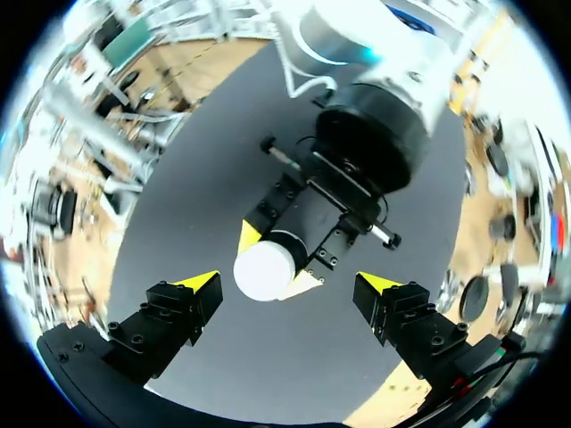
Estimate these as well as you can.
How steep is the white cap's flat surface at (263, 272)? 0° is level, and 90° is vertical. 2 degrees
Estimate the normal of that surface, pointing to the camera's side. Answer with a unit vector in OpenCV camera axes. (-0.04, -0.18, -0.98)
